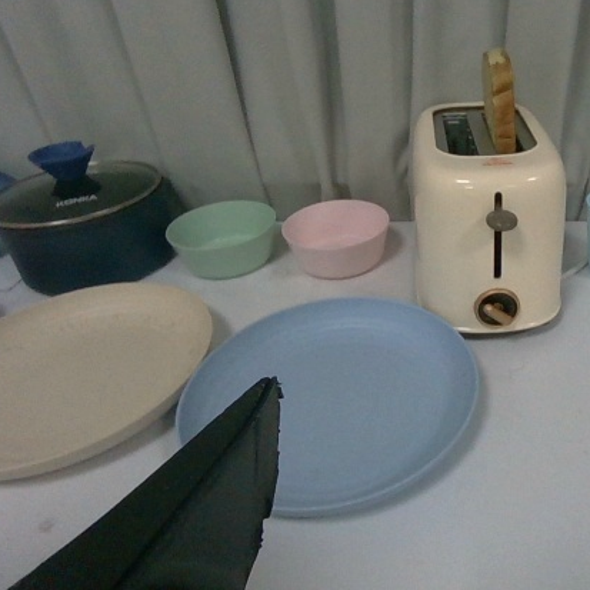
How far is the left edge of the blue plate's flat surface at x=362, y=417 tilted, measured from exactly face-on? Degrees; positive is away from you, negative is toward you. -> 10
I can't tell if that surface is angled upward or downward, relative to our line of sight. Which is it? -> Upward
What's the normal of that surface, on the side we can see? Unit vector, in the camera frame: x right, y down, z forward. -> (-0.17, -0.82, -0.54)
